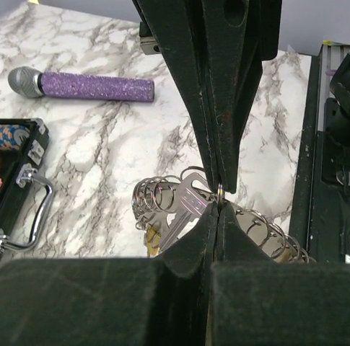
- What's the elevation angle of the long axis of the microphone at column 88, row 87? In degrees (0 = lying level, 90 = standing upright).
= 3°
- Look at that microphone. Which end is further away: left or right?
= the left end
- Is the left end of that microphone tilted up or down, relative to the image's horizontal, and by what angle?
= 4° up
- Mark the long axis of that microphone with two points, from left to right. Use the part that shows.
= column 8, row 81 and column 154, row 92
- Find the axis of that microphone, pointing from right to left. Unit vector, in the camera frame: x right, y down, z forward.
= x=-1.00, y=-0.05, z=0.09
